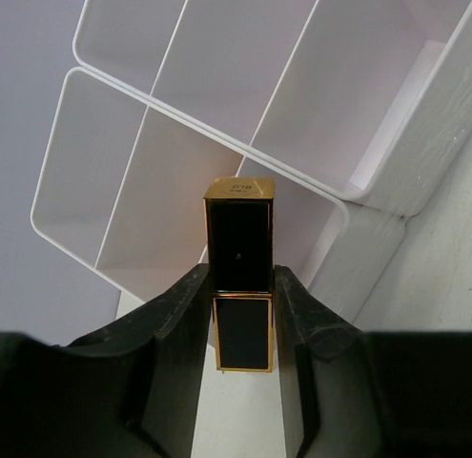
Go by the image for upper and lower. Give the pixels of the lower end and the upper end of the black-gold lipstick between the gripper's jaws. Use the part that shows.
[247, 372] and [235, 178]
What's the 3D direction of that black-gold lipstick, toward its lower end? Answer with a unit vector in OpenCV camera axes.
(0.06, 0.94, 0.35)
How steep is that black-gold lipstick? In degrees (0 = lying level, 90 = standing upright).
20°
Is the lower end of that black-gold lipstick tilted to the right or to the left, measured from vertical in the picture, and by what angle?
4° right
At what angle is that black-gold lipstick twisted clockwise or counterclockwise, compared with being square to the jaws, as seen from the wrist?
3° CCW
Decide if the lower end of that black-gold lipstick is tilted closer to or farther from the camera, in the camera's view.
farther
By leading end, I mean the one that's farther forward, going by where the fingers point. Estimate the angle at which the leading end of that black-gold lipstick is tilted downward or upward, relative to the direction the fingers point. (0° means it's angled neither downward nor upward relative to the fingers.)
60° up
